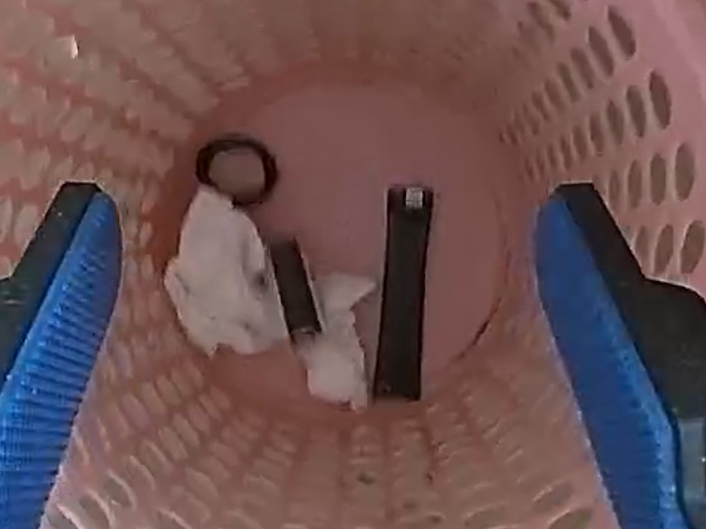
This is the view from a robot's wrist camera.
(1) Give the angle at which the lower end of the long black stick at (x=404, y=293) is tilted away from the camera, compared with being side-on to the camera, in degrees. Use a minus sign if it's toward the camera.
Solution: 5
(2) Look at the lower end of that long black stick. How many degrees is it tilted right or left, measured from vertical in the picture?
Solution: 4 degrees left
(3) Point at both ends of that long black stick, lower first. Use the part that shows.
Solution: (x=395, y=401) and (x=412, y=184)
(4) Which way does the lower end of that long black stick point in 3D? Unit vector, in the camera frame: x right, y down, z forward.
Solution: [-0.07, 1.00, 0.06]
